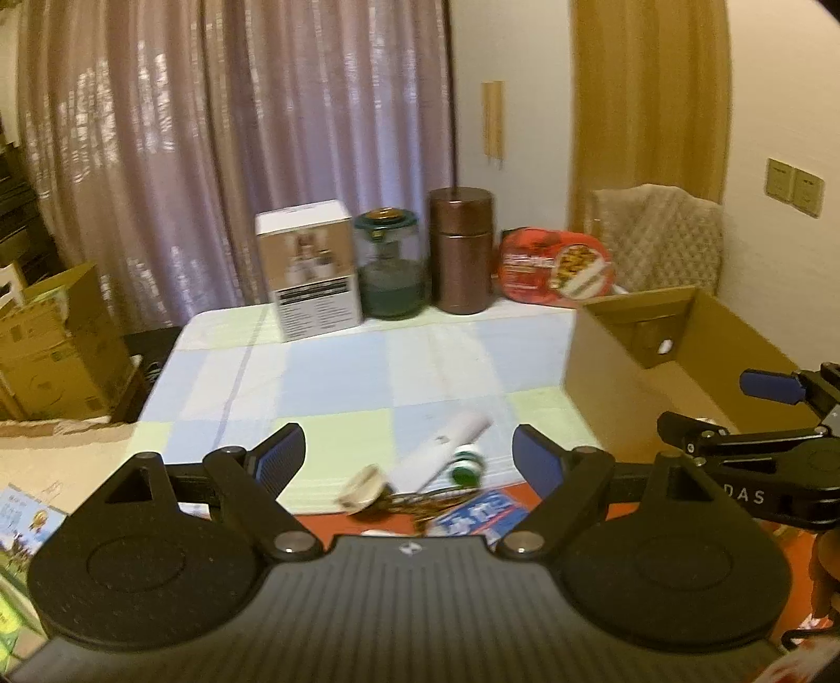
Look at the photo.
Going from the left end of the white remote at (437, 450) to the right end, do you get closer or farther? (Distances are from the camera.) farther
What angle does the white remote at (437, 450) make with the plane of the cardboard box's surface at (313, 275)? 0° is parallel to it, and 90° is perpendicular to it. 24°
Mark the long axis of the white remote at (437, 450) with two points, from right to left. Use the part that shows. (481, 410) and (392, 489)
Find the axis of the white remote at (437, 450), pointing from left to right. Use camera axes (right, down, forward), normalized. x=0.71, y=-0.50, z=0.51
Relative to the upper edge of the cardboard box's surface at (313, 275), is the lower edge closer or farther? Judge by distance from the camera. farther
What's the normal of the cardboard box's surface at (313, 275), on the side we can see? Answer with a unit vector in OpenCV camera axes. x=0.36, y=0.51, z=-0.78
